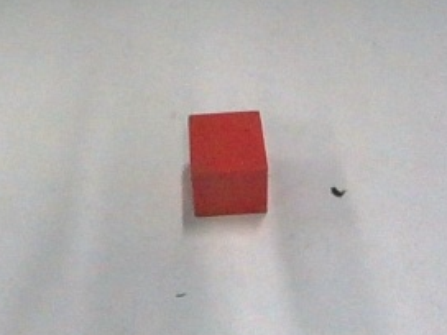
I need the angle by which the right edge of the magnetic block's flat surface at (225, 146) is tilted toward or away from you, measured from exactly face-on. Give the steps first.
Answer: Normal (right, down, forward): [-0.05, -0.50, -0.86]
Result: 3 degrees toward me
